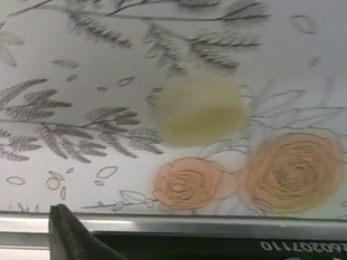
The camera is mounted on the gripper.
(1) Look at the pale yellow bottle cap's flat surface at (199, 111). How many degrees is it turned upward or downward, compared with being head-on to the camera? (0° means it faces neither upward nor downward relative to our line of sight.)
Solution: Downward by 23 degrees.
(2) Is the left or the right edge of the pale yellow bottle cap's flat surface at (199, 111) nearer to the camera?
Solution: The left edge.
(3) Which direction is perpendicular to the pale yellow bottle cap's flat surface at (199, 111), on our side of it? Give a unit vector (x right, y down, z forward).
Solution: [0.19, 0.42, -0.89]
